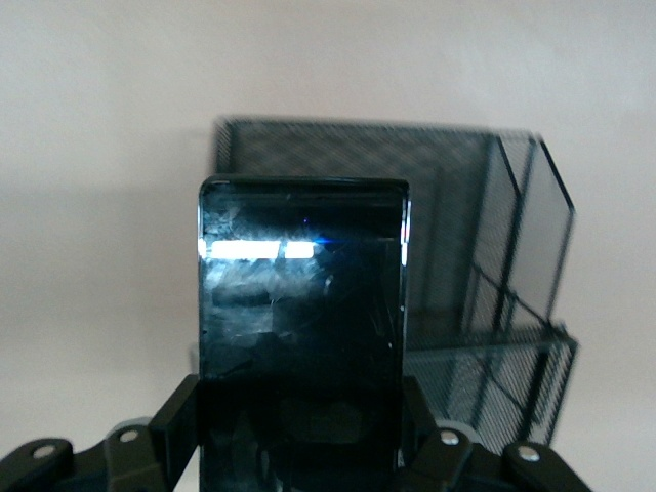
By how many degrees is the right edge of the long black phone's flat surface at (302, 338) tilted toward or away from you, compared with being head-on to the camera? 5° toward me.
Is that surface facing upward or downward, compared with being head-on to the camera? Downward.
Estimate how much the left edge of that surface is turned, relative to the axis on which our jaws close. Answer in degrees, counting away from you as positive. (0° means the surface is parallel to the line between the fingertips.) 2
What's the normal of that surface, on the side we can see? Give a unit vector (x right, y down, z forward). [-0.02, 0.08, -1.00]
